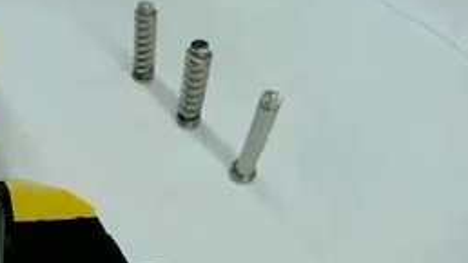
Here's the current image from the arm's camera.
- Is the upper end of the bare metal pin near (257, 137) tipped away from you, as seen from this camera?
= No
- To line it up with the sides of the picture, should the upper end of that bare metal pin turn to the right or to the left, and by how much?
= Turn it left by 21 degrees
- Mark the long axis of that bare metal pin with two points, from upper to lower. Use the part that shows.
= (273, 91) and (238, 183)
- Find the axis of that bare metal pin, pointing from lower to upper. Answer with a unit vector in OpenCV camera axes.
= (0.20, -0.65, -0.73)
